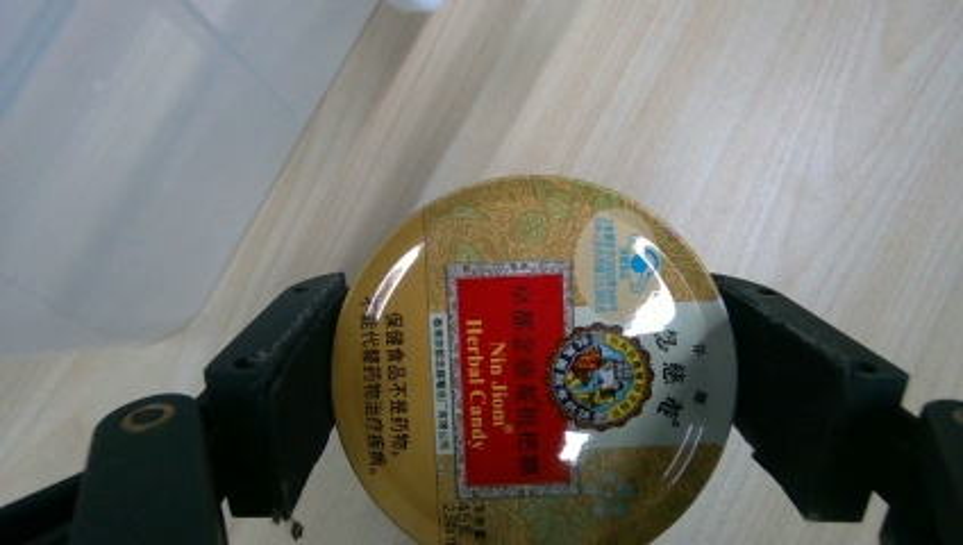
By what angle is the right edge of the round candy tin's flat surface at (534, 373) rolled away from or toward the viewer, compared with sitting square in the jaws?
Toward by 2 degrees
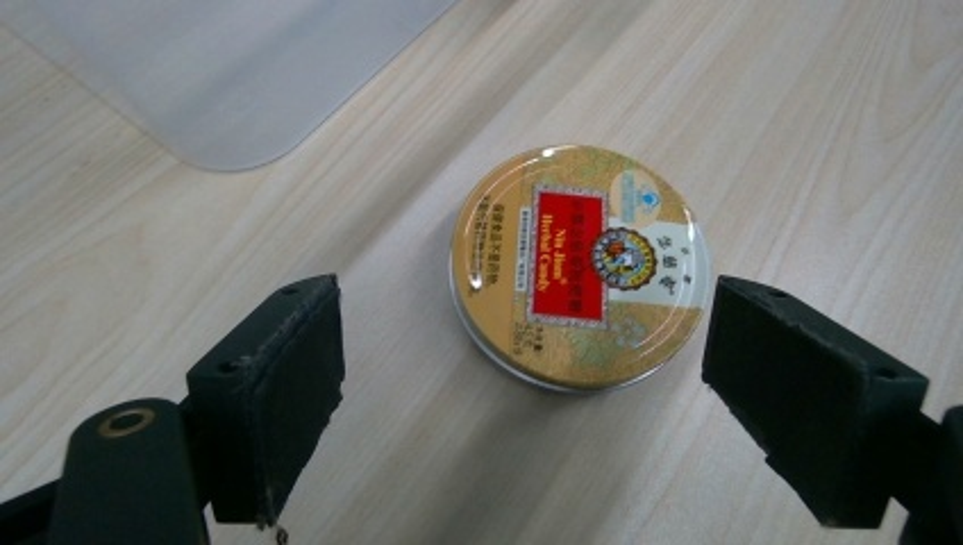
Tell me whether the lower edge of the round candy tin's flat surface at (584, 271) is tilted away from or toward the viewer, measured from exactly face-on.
Toward
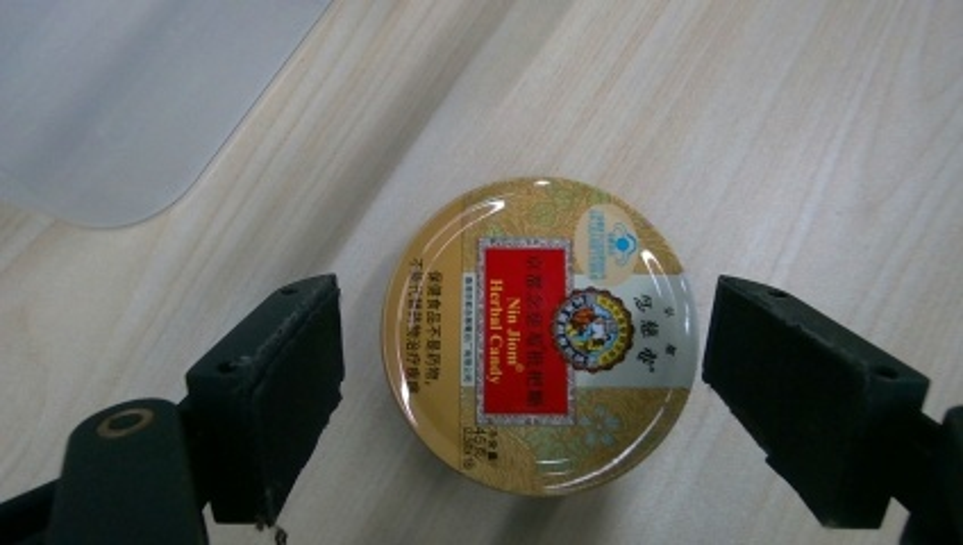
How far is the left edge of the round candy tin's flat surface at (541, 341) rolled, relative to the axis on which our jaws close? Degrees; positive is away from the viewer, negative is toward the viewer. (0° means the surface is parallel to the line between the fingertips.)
-1
